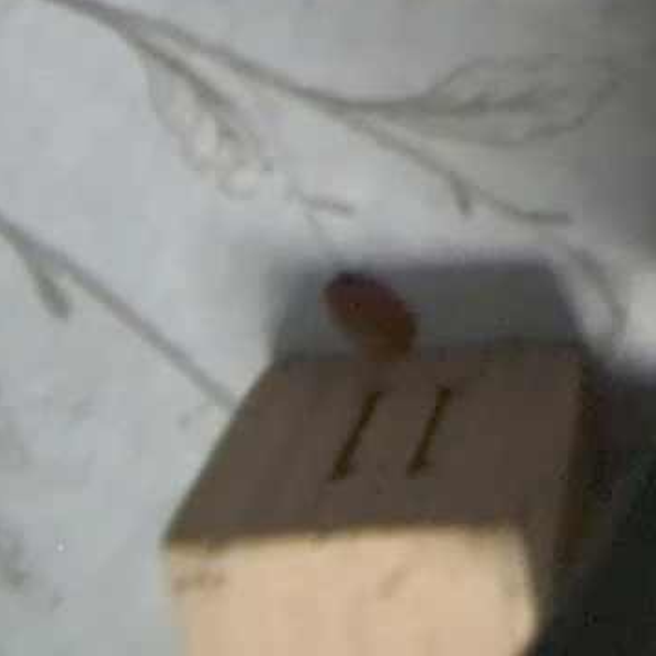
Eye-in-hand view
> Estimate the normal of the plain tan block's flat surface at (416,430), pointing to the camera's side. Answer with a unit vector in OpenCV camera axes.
x=-0.23, y=-0.73, z=-0.64
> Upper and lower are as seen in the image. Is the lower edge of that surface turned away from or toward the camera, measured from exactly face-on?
toward the camera
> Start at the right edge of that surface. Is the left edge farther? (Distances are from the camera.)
yes
